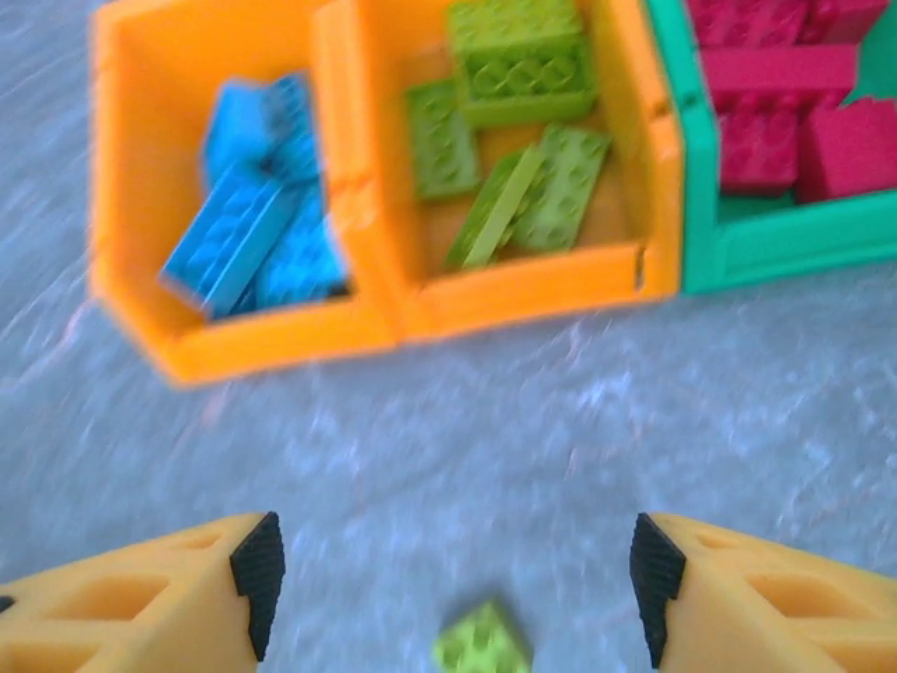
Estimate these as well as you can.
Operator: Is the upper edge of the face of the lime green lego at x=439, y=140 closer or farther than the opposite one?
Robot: Farther.
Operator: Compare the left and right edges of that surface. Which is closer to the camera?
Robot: Right.
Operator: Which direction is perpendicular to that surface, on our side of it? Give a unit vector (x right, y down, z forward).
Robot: [-0.27, -0.14, -0.95]
